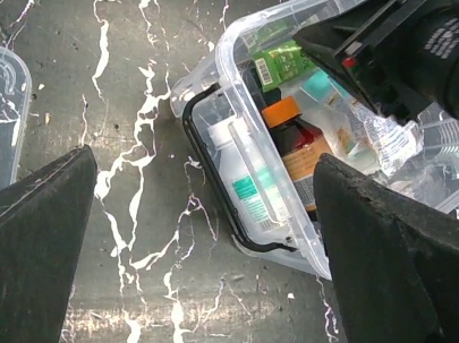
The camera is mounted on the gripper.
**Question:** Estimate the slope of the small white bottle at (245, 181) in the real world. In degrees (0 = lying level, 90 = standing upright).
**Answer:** 0 degrees

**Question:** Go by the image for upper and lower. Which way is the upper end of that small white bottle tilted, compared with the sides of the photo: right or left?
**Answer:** left

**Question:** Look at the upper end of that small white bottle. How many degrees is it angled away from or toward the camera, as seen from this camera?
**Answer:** toward by 7 degrees

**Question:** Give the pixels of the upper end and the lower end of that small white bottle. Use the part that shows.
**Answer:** (221, 121) and (271, 244)

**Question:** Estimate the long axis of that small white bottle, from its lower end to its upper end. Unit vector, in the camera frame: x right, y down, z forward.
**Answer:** [-0.38, -0.92, -0.09]

